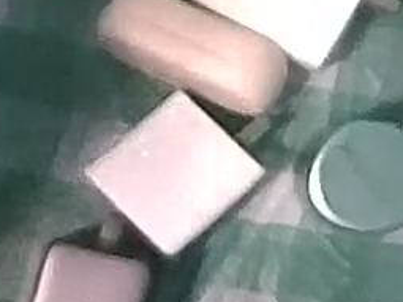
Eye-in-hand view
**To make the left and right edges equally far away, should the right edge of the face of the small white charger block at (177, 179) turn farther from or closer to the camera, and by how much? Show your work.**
Normal (right, down, forward): [0.00, -0.01, -1.00]
Result: turn it 1° farther from the camera

